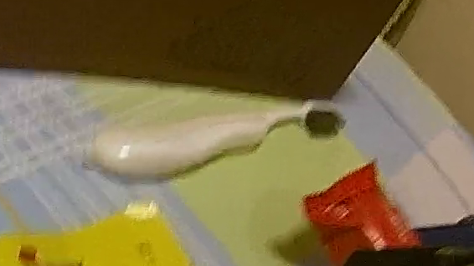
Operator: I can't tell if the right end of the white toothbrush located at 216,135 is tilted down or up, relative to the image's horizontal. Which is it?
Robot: Up.
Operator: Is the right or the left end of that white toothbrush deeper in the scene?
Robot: Right.
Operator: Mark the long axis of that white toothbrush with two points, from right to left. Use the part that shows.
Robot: 338,105 and 92,168
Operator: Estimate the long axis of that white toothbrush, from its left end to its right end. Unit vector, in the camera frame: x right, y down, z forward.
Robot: x=0.63, y=-0.17, z=0.76
